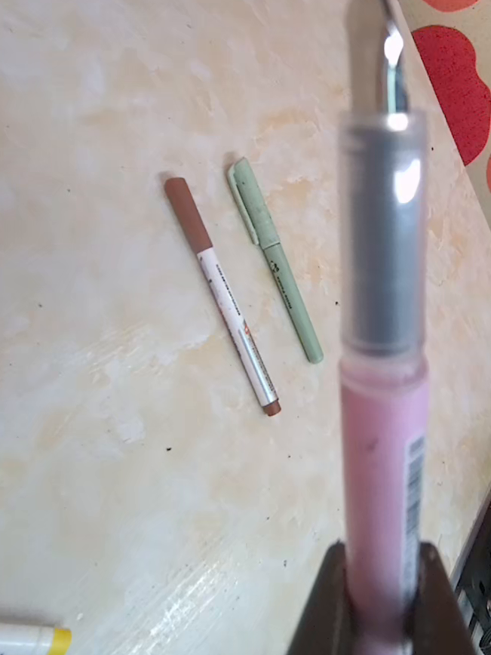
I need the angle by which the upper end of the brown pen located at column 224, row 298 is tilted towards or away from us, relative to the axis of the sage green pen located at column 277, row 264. 1 deg away from us
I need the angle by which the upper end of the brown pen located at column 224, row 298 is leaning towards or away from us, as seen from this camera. 2 deg towards us
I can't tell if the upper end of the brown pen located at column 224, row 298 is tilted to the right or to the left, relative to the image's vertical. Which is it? to the left
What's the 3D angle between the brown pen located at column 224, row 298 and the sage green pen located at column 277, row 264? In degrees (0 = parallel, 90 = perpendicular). 1 deg
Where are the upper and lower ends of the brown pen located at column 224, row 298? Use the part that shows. column 171, row 178 and column 275, row 413
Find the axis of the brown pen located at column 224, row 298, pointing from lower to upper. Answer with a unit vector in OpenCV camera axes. [-0.42, -0.90, -0.09]
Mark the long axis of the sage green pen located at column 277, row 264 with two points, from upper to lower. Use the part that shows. column 234, row 161 and column 319, row 361
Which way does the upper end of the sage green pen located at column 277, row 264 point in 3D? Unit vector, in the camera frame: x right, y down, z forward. [-0.42, -0.90, -0.10]
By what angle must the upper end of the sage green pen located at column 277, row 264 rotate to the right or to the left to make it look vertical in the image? turn it 23 deg to the right
